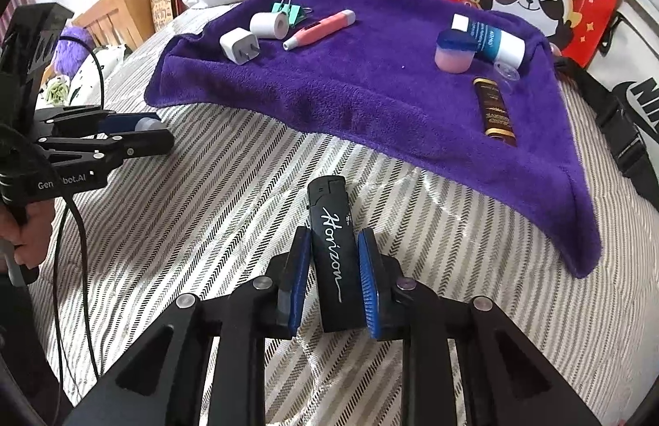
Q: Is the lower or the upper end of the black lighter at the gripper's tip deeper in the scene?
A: upper
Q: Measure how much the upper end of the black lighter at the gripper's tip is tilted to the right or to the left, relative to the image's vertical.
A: 7° left
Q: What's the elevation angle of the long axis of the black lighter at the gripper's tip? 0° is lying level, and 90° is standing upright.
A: 2°
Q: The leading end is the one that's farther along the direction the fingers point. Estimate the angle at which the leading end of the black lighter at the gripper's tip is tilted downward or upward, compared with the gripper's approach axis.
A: 41° up
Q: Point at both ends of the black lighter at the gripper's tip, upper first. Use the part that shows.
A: (325,176) and (346,330)
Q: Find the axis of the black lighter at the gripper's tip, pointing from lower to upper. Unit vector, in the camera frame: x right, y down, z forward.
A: [-0.11, -0.91, 0.41]
